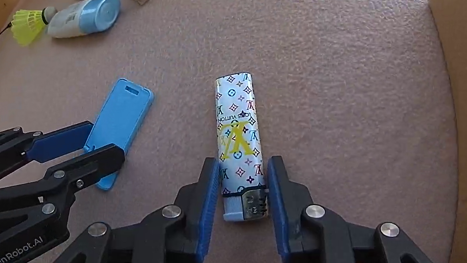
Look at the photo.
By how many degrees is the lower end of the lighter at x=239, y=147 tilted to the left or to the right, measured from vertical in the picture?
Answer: 6 degrees right
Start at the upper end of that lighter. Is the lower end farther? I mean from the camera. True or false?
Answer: false
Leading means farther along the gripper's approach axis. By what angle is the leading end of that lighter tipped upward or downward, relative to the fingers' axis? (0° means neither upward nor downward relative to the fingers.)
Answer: 48 degrees up
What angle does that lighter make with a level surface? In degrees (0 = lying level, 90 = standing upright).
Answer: 1 degree
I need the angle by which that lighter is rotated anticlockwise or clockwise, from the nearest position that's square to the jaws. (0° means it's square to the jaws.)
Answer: 8 degrees anticlockwise
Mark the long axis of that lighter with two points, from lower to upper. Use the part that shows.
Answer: x=247, y=220 and x=232, y=73
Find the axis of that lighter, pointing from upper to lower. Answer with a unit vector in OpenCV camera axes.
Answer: (0.09, 0.94, -0.34)
